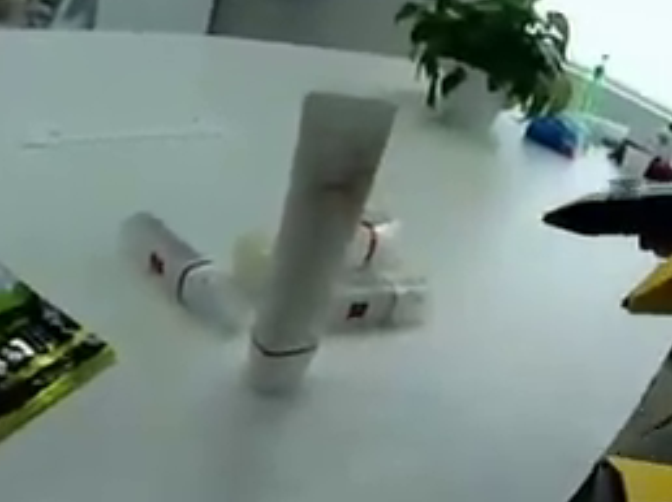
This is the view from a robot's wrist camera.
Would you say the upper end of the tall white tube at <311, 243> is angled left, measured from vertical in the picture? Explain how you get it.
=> Ends: upper <354, 92>; lower <267, 393>
Result: no
